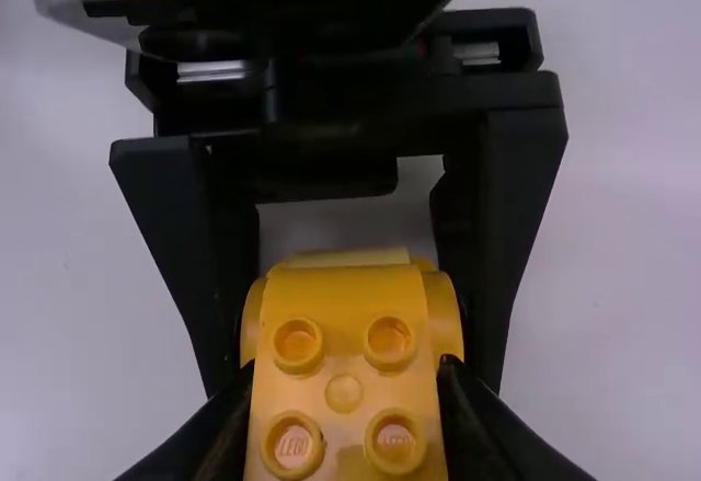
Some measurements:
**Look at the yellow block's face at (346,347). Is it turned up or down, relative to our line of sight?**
up

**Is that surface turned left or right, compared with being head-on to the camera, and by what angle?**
4° left

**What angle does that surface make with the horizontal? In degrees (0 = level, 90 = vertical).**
4°

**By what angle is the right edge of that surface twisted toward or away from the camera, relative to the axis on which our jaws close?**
2° toward the camera

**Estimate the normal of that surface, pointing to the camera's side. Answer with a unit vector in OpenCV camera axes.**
(-0.06, -0.59, -0.80)

